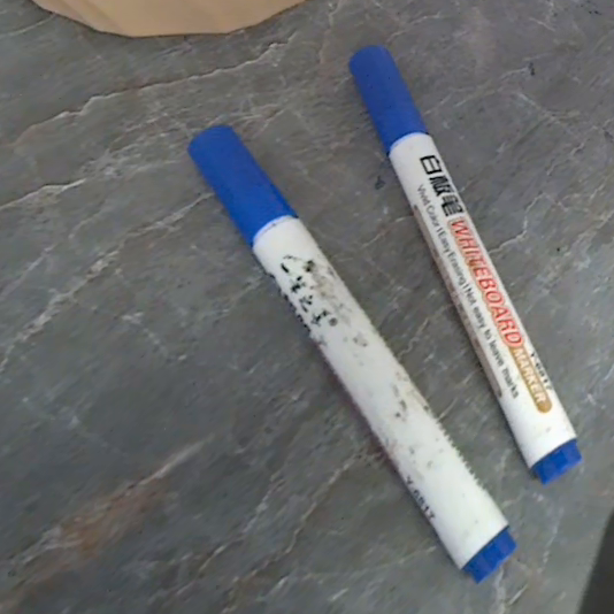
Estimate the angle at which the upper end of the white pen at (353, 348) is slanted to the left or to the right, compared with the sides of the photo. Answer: To the left by 34 degrees.
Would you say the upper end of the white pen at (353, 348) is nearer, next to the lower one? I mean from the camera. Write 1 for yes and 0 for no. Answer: 0
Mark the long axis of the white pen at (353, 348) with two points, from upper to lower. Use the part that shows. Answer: (206, 130) and (499, 565)
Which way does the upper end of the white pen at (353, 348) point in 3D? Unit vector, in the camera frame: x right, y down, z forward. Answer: [-0.53, -0.77, 0.36]
